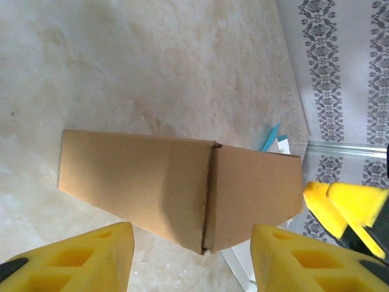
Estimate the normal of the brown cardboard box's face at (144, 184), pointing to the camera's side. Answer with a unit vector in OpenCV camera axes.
x=-0.62, y=-0.07, z=-0.79
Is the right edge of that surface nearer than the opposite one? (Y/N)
Y
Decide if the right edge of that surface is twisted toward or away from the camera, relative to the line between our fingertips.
Toward the camera.
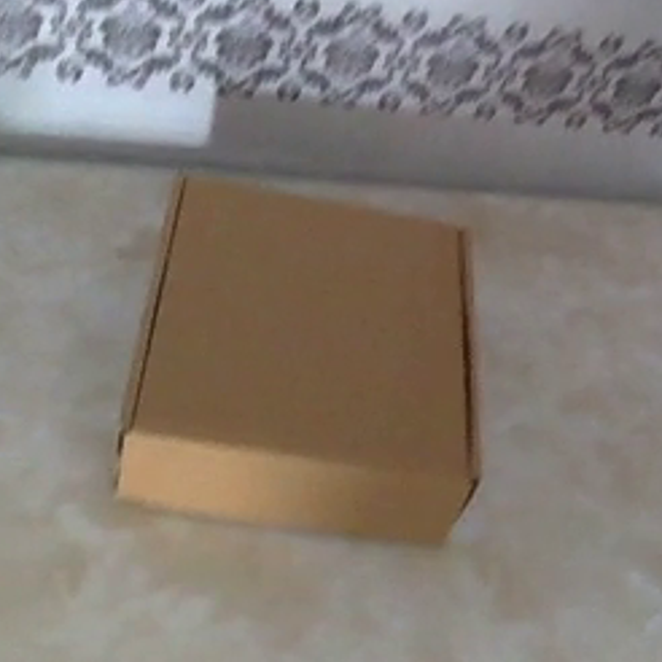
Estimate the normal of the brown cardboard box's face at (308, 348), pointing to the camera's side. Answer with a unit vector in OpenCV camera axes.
x=0.20, y=-0.60, z=-0.77
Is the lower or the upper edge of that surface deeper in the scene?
The upper edge.
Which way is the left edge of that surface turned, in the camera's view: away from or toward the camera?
Toward the camera.
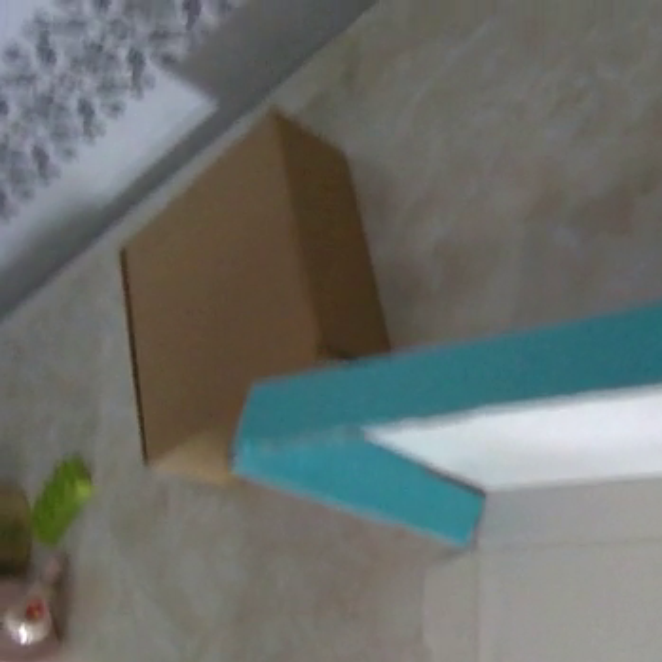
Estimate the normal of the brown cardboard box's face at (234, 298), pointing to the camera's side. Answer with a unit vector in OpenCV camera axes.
x=-0.74, y=-0.25, z=-0.62
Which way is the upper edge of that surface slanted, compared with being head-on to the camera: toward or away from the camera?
Away from the camera.
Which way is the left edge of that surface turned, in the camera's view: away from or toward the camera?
Away from the camera.
